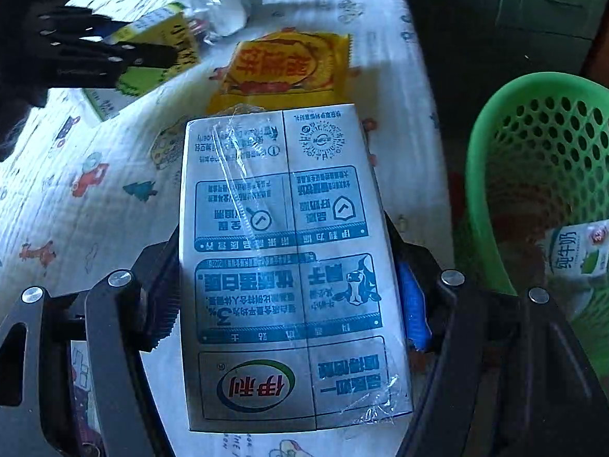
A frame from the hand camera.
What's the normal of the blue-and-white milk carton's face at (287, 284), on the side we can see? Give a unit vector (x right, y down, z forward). [0.00, -0.32, -0.95]
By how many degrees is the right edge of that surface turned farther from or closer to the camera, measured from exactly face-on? 2 degrees closer to the camera
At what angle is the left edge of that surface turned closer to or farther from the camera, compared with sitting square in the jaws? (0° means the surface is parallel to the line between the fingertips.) 3 degrees farther from the camera
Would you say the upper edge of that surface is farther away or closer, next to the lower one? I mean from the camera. farther away
